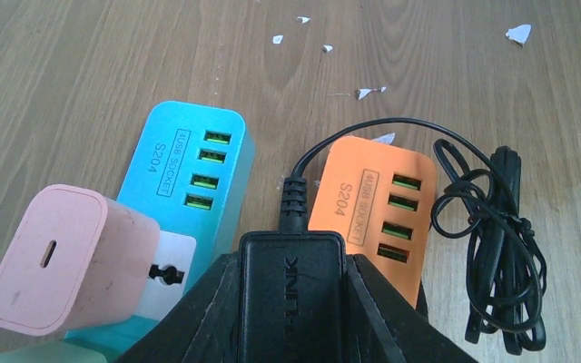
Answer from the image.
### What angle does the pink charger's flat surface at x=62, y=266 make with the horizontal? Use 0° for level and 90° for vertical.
1 degree

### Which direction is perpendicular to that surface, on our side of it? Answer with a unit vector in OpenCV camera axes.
x=-0.01, y=-0.28, z=-0.96

